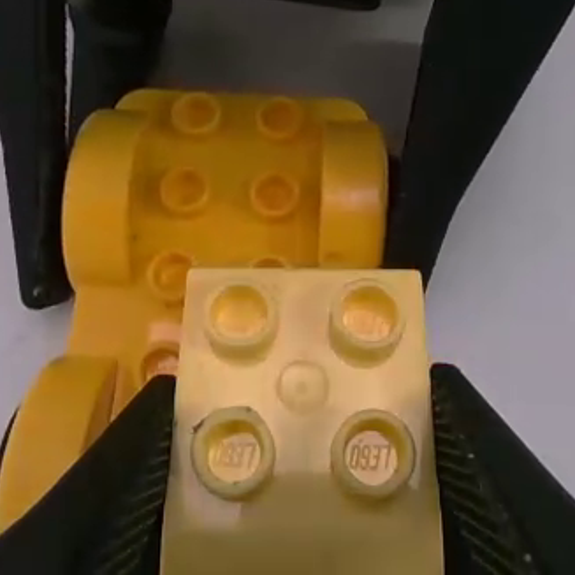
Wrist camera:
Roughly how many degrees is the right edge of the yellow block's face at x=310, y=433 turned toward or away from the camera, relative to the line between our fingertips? away from the camera by 1 deg
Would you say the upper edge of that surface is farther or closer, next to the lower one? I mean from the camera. farther
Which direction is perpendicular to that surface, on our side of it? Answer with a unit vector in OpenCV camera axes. (-0.01, -0.35, -0.94)
